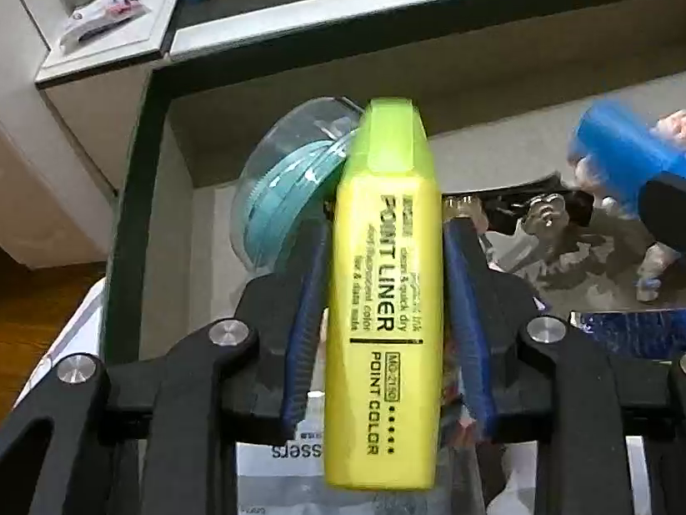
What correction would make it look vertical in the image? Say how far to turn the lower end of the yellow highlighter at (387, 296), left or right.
0 deg
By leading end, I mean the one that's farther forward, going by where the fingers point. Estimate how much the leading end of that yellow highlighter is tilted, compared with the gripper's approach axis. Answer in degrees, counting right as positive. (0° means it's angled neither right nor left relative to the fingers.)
1
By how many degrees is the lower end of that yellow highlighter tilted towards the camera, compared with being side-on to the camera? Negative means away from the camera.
25
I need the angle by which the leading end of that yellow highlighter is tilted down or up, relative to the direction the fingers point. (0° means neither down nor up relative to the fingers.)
31 deg up
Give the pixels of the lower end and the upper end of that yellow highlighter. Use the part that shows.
(386, 489) and (387, 99)
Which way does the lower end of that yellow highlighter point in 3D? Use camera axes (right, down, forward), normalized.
x=-0.05, y=0.90, z=-0.44
